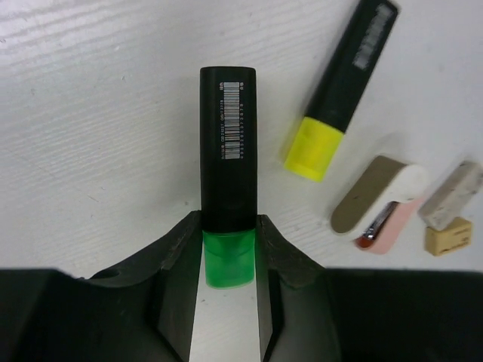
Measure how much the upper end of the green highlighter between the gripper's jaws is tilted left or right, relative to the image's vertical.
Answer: left by 2°
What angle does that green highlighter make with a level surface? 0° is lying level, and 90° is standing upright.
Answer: 5°
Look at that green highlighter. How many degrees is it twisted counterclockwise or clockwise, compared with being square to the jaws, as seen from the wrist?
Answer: counterclockwise by 1°
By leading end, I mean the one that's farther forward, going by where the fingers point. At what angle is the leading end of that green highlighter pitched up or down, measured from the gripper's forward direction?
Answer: up by 54°
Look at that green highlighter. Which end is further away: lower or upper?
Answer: lower
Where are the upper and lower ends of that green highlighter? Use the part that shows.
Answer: 224,66 and 231,288
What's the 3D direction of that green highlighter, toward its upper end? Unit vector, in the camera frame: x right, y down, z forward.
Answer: [-0.02, -0.97, -0.24]
